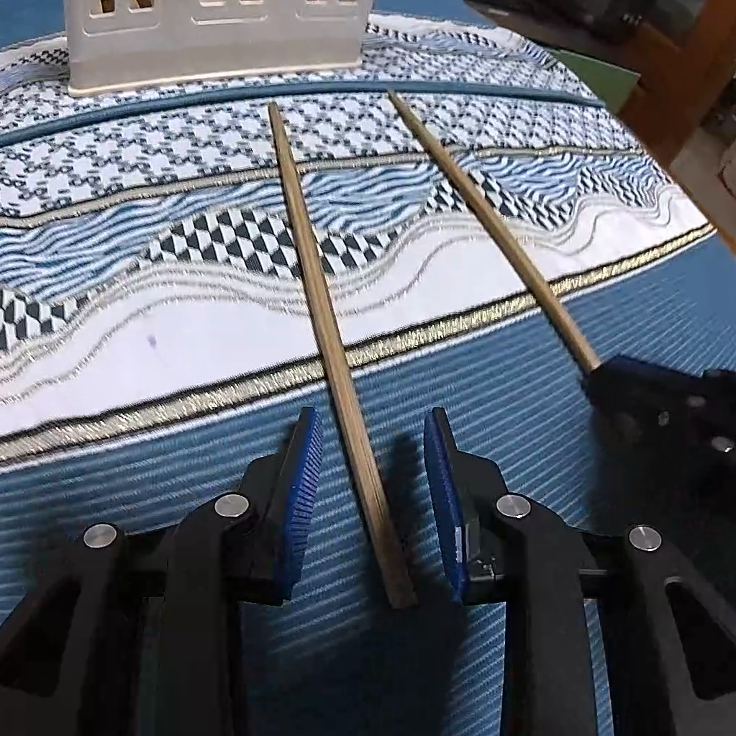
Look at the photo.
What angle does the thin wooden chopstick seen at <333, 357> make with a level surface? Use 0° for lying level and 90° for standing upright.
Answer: 0°.
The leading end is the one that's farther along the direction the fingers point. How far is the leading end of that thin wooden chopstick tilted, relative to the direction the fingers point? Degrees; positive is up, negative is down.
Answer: 44
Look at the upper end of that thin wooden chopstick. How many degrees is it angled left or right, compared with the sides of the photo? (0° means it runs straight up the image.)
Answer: 15° left.
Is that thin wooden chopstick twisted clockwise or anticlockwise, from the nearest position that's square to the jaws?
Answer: Anticlockwise.
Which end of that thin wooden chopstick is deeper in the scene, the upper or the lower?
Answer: Upper.
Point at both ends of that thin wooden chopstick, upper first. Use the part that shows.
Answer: <273, 101> and <405, 607>
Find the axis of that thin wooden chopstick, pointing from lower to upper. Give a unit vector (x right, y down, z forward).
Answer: x=-0.26, y=-0.89, z=0.38
